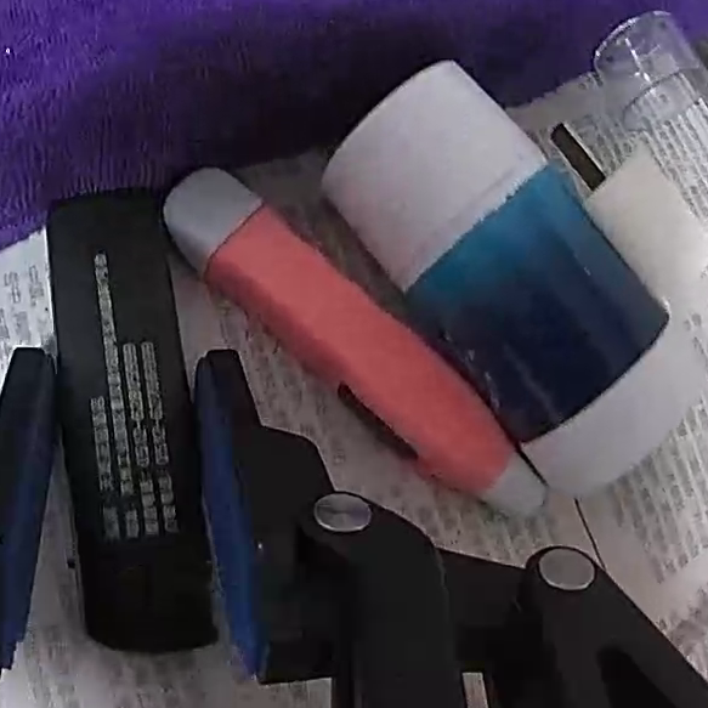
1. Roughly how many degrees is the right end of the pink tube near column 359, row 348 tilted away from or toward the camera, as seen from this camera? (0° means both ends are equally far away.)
2 degrees away from the camera
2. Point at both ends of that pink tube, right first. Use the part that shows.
column 538, row 509 and column 176, row 188
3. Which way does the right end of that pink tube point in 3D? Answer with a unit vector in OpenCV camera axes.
(0.75, 0.66, 0.03)
